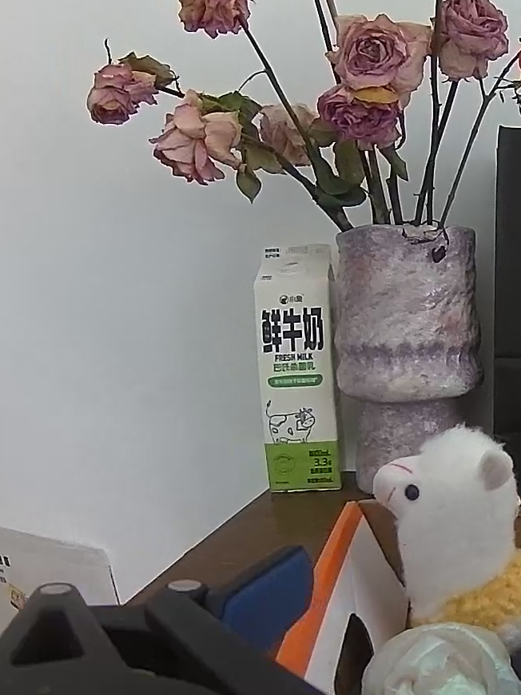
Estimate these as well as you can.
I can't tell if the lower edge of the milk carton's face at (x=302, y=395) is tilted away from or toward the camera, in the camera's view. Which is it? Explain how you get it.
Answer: Normal (right, down, forward): (-0.23, 0.08, -0.97)
Result: Away from the camera.
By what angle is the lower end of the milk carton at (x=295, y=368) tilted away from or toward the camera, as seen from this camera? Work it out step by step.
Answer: Ends: lower (x=305, y=490); upper (x=291, y=245)
Axis, upper to lower (right, down, forward): (0.06, 1.00, 0.06)
Result: 6 deg away from the camera.
